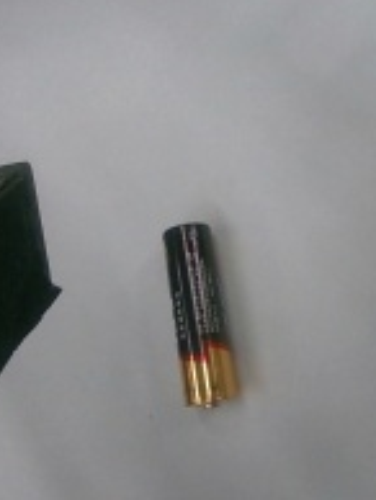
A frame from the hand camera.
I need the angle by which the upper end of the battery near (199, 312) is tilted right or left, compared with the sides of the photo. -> Left by 9°.
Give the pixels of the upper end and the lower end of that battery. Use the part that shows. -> (185, 224) and (213, 405)
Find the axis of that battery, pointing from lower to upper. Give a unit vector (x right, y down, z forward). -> (-0.15, -0.96, 0.22)
